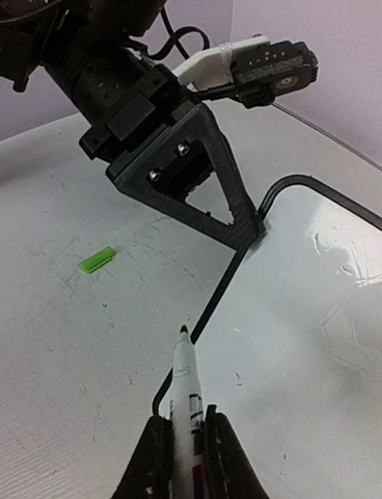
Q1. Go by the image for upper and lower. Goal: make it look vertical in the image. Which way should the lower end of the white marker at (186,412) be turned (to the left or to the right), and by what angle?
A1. Turn it left by 1°.

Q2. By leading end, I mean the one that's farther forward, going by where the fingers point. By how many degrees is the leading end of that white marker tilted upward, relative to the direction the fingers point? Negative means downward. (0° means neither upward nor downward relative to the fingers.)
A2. -7

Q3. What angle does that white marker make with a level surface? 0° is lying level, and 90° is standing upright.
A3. 29°.

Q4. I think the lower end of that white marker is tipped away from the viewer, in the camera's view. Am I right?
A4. No.

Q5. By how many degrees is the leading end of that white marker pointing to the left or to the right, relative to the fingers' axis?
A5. 0°.

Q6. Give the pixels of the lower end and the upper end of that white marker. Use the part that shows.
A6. (188,498) and (185,326)

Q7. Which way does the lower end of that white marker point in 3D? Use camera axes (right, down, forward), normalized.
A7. x=0.03, y=0.33, z=-0.95

